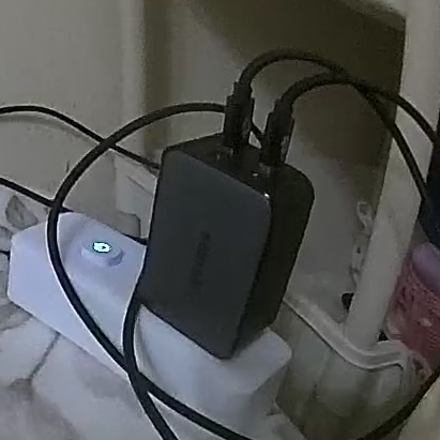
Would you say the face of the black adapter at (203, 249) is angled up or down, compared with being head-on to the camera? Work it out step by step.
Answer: Normal (right, down, forward): x=-0.42, y=0.29, z=-0.86
Result: down
